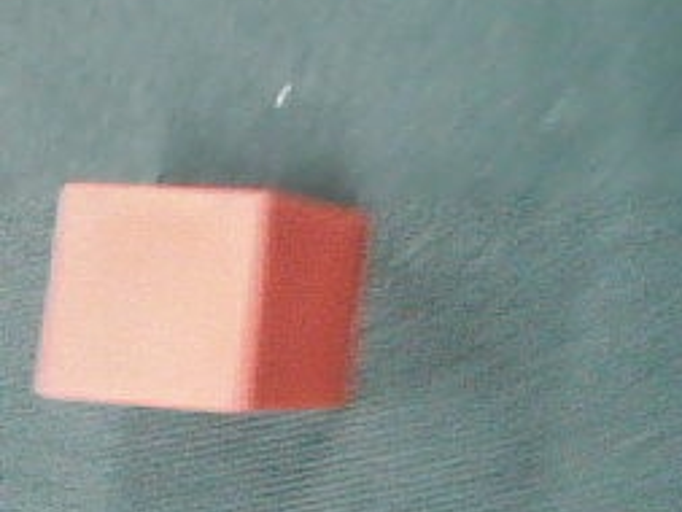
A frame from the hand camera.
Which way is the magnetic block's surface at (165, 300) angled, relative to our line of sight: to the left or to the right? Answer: To the left.
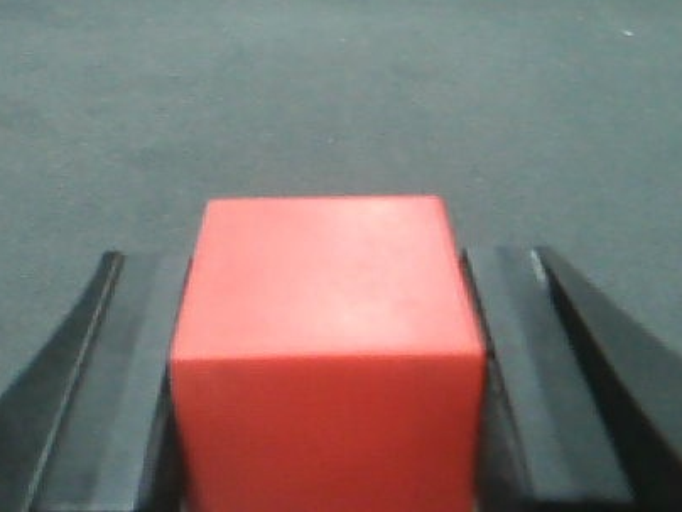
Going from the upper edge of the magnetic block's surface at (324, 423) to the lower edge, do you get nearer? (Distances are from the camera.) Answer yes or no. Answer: No.
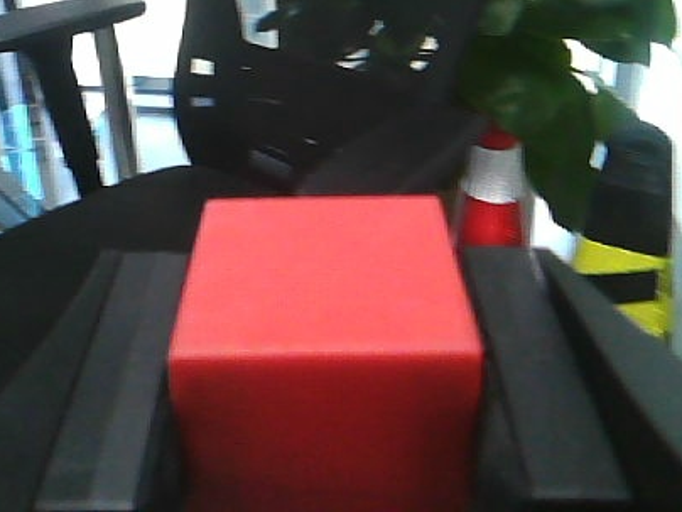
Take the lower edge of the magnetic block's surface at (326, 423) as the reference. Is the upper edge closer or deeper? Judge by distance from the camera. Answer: Closer.
